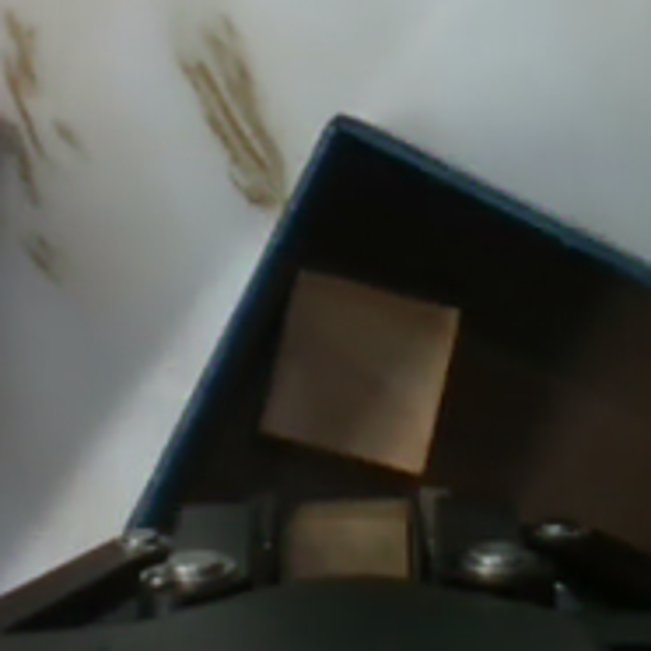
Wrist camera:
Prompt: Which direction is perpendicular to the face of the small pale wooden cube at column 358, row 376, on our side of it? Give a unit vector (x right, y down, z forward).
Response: (-0.10, 0.10, -0.99)

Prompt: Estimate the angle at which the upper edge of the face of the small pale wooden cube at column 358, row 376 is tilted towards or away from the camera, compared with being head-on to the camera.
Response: 8° towards

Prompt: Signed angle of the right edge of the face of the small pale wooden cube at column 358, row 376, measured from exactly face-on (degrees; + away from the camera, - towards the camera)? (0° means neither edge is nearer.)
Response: -5

